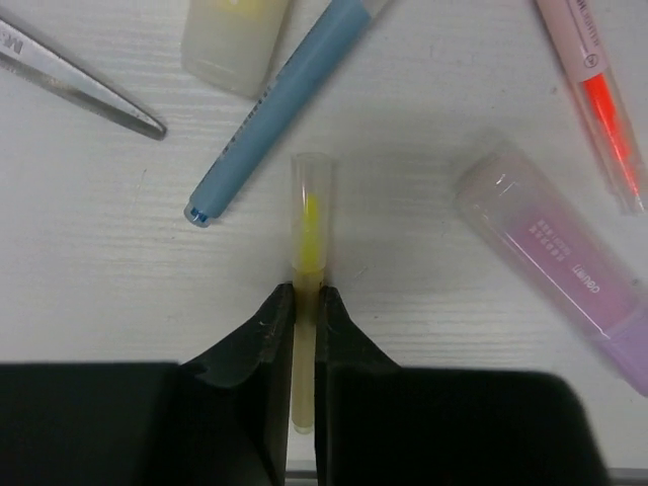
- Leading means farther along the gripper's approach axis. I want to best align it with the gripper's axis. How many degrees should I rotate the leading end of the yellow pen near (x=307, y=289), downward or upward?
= Turn it 61 degrees downward.
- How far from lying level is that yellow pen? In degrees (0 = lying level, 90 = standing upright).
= 4 degrees.
